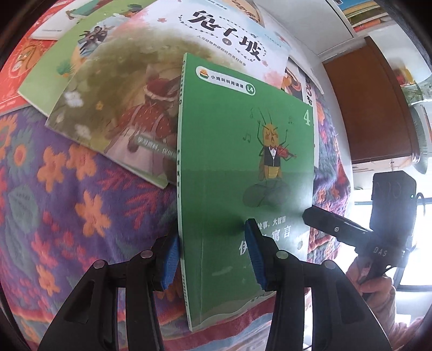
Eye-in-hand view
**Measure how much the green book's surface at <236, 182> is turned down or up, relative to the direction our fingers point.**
14° up

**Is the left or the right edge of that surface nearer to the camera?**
The left edge

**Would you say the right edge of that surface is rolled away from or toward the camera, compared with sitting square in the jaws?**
Away from the camera

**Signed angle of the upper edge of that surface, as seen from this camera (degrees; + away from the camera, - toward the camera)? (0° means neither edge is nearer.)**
-3

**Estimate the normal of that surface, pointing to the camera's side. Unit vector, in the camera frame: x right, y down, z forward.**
[0.49, 0.00, -0.87]

